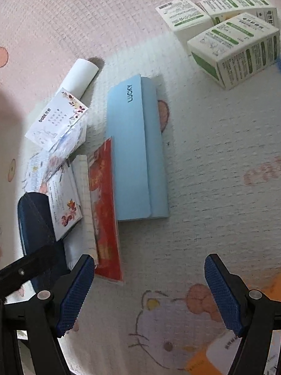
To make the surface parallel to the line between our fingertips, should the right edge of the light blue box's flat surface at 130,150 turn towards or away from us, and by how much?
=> turn it away from us by 29°
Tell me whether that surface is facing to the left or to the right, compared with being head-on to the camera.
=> left
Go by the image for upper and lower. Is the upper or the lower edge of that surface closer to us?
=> lower
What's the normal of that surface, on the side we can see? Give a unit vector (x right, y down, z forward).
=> x=-0.52, y=-0.16, z=-0.84
